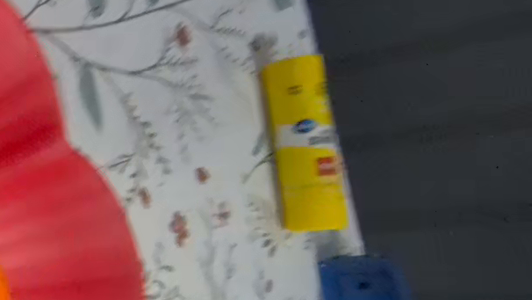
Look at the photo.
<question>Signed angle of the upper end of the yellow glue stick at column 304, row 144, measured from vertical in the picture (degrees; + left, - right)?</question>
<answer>11</answer>
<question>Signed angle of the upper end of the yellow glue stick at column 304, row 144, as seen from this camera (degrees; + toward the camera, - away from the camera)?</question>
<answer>-5</answer>
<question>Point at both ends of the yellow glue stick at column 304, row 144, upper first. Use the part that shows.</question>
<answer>column 288, row 58 and column 320, row 230</answer>
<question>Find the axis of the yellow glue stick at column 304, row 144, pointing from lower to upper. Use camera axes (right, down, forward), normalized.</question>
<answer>x=-0.16, y=-0.98, z=0.08</answer>
